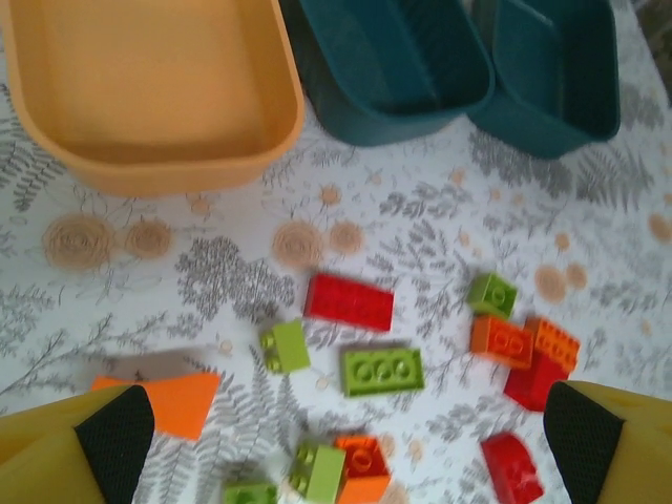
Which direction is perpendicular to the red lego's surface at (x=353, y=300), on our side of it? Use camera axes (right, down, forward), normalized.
x=0.34, y=-0.22, z=-0.91
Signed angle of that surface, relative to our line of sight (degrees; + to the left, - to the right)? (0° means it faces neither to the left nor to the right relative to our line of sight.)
-22
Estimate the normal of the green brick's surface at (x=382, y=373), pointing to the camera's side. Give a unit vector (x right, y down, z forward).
x=0.36, y=-0.30, z=-0.88
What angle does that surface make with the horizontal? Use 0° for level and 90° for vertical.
2°.
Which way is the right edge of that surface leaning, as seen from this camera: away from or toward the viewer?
Away.
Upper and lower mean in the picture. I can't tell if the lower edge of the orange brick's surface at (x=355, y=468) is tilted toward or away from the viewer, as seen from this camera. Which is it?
Toward.
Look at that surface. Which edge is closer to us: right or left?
Left.
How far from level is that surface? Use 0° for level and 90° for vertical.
45°.
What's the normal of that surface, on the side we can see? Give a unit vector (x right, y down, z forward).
x=0.29, y=-0.86, z=-0.42
